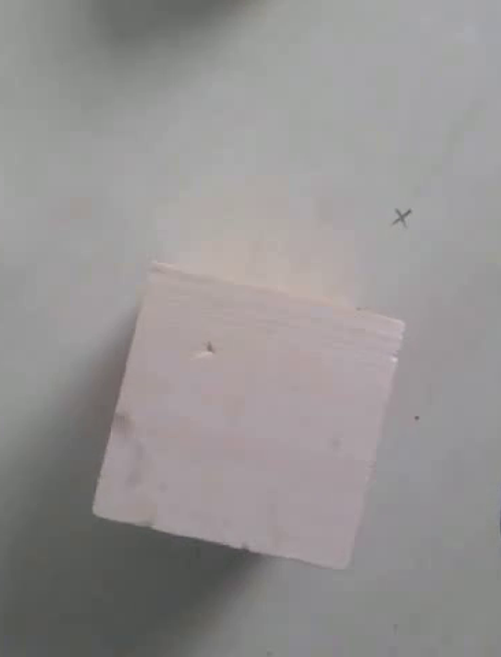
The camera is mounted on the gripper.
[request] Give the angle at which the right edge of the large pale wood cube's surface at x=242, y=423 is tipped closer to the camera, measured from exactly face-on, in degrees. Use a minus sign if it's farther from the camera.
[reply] -1
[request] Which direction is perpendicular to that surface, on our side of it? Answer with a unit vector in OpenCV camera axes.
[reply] x=0.02, y=0.04, z=-1.00
